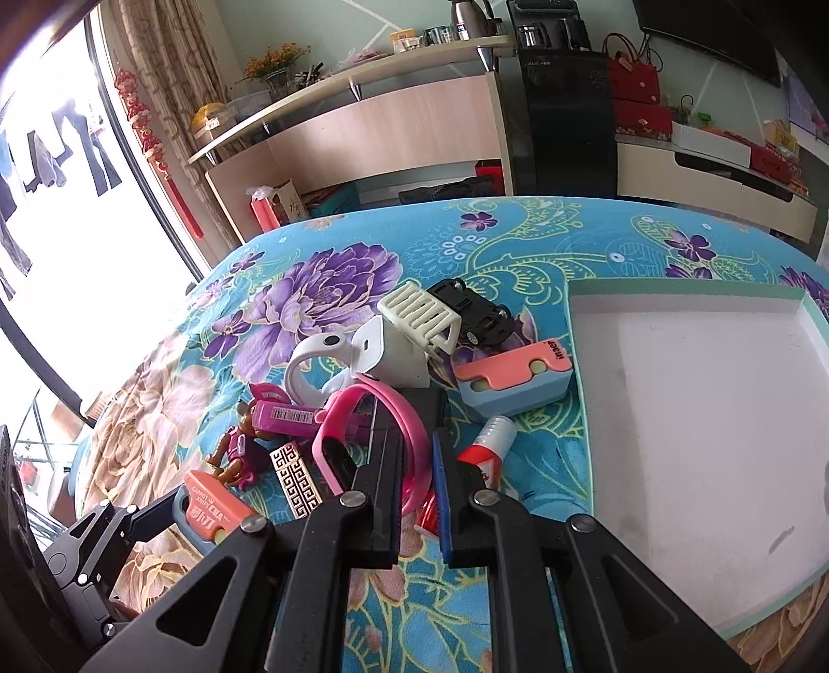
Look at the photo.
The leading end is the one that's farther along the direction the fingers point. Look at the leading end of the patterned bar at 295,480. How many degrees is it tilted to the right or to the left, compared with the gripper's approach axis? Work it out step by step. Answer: Ends: upper 280,445; lower 311,514
Axis, lower to upper (right, down, forward): x=-0.55, y=-0.48, z=0.68
Fingers: x=-0.01, y=-0.20, z=0.98
Result: to the left by 36°
